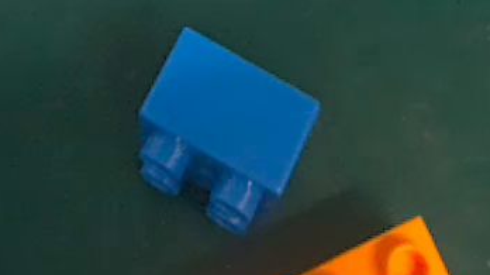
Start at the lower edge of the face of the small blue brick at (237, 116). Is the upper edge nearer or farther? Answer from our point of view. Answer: Farther.
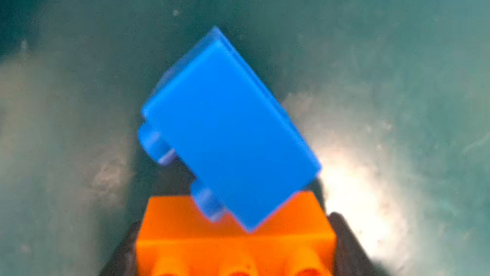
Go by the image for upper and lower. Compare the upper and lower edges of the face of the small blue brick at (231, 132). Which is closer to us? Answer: The upper edge.
